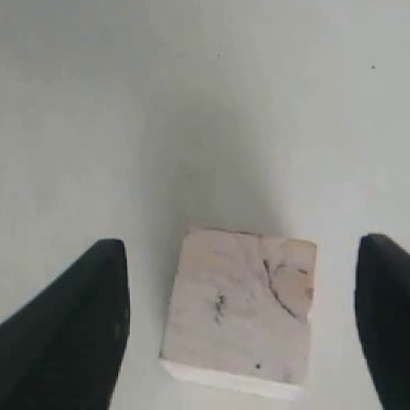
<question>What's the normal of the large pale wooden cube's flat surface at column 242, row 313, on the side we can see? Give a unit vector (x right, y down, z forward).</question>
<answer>(-0.08, -0.39, -0.92)</answer>
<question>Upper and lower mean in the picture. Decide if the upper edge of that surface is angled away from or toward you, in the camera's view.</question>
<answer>Away from me.</answer>
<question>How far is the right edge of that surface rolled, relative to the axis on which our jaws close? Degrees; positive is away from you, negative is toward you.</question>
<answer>-3</answer>
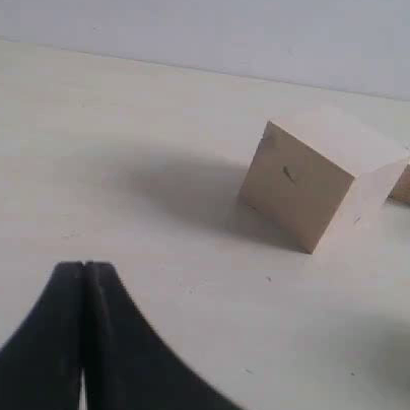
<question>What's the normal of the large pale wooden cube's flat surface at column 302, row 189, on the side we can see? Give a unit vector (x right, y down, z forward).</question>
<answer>(-0.74, 0.26, -0.62)</answer>
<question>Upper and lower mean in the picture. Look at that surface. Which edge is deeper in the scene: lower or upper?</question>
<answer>The lower edge.</answer>
